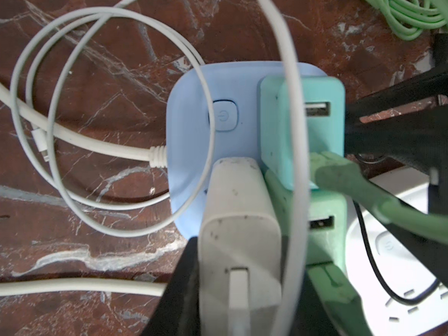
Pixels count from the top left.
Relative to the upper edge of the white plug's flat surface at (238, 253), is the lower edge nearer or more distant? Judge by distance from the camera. More distant
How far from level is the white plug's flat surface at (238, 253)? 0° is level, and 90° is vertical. 7°
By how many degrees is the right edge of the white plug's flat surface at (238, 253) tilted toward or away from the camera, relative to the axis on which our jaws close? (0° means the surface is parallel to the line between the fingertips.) 2° away
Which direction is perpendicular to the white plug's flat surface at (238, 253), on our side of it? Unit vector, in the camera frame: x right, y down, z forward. [-0.02, 0.27, -0.96]
